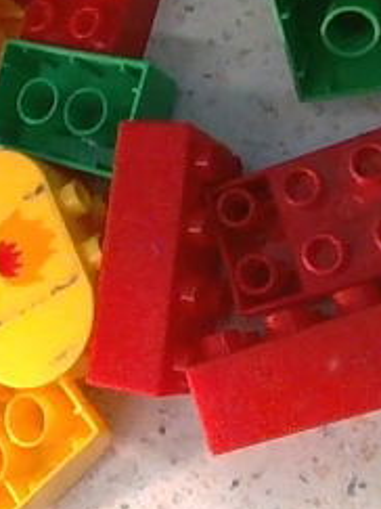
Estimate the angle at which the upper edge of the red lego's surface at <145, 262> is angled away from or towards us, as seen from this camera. 6 degrees away
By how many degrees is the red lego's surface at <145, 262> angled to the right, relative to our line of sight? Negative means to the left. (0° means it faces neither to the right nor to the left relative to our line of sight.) -24
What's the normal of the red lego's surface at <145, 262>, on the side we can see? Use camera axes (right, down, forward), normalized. [-0.35, -0.10, -0.93]
